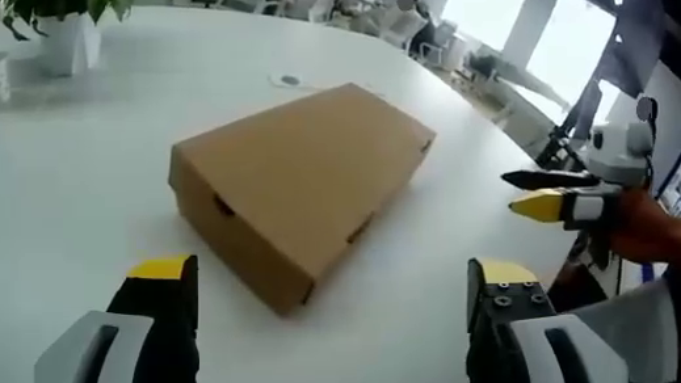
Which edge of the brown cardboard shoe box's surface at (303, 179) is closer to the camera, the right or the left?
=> the left edge
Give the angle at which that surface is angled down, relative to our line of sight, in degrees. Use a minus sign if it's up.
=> -46
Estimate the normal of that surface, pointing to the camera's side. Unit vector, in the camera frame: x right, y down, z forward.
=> x=0.32, y=-0.68, z=-0.66
